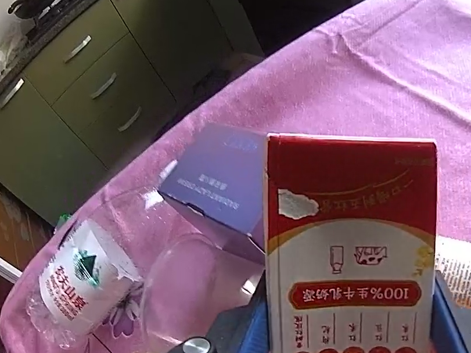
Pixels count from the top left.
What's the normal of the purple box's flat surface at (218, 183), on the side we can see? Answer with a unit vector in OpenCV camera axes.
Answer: (-0.47, -0.57, -0.67)
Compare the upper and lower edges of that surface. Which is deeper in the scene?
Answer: upper
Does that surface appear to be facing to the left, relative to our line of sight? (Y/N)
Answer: Y
